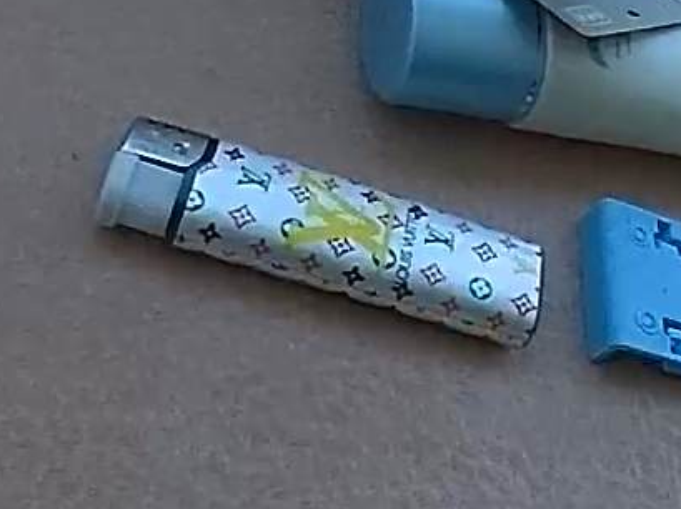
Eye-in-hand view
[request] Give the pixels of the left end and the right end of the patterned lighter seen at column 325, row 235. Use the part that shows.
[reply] column 108, row 170 and column 542, row 307
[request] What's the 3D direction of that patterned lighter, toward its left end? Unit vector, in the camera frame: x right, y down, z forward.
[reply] x=-0.94, y=-0.31, z=-0.12
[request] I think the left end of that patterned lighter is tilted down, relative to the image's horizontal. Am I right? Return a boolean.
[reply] False
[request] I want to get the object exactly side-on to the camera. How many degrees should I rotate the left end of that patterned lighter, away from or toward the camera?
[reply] Turn it 6 degrees away from the camera
